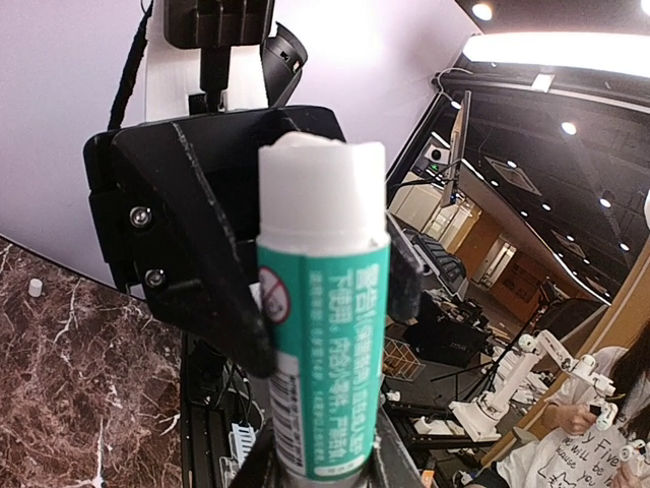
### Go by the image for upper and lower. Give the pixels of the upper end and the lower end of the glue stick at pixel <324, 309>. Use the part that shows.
<319, 131> and <328, 487>

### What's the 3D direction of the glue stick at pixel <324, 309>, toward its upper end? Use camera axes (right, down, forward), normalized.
(-0.02, -0.96, -0.27)

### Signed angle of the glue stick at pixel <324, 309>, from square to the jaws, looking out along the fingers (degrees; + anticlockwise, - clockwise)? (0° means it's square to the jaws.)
0

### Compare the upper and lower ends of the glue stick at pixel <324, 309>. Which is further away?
the lower end

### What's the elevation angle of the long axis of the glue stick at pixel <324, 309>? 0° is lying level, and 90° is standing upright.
58 degrees

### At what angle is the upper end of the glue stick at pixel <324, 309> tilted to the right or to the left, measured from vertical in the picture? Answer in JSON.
{"direction": "left", "degrees": 1}

